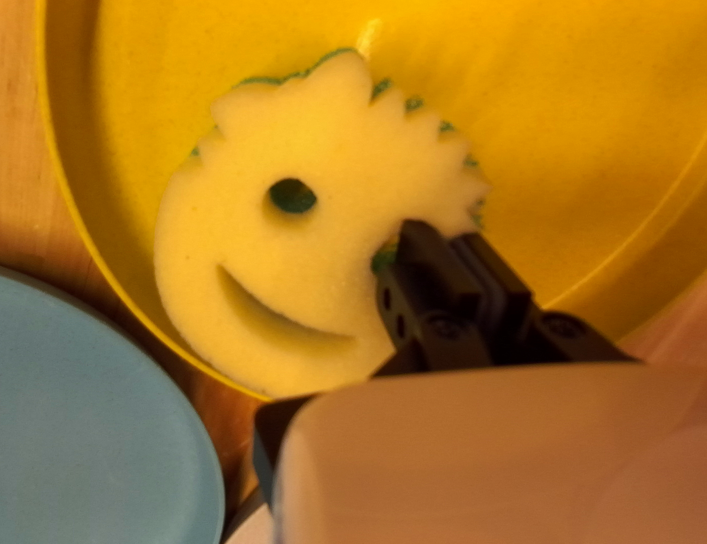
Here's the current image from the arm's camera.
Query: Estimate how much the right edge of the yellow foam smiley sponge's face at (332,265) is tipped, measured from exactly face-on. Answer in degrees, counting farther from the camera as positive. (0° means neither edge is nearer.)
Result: 7
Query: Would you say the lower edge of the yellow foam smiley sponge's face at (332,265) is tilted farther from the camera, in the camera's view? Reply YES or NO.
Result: YES
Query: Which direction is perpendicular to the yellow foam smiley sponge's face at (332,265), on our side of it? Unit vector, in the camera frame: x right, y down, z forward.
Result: (0.14, 0.35, -0.93)
